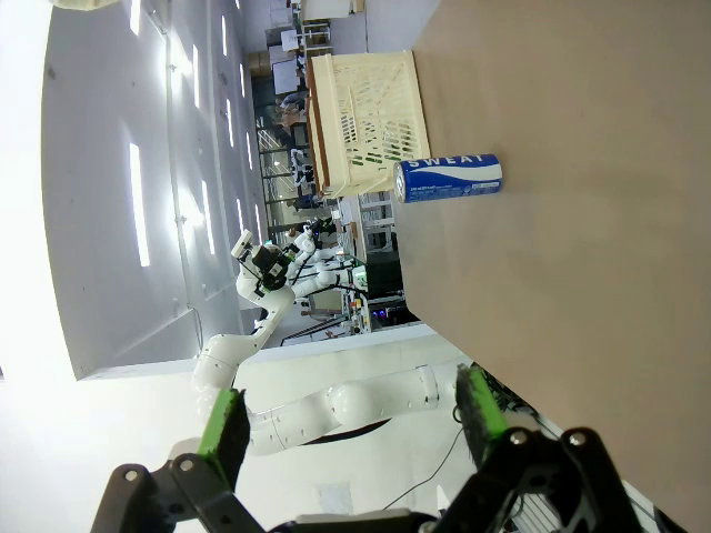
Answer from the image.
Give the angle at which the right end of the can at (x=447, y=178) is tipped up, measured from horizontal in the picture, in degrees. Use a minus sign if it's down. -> 6
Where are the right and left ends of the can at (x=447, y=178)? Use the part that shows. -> (x=501, y=173) and (x=393, y=184)
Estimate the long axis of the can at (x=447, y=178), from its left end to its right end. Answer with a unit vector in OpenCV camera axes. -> x=0.99, y=-0.15, z=0.06
